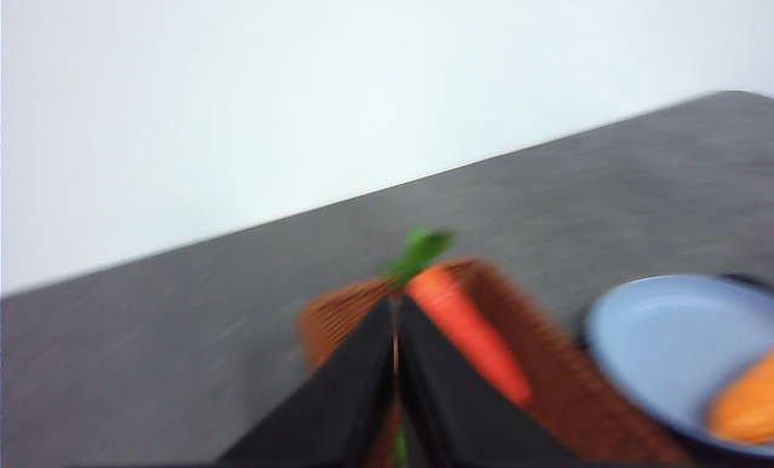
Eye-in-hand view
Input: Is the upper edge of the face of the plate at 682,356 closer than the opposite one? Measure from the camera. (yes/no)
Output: No
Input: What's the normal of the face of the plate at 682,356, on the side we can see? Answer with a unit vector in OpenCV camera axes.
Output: x=-0.07, y=-0.84, z=-0.53
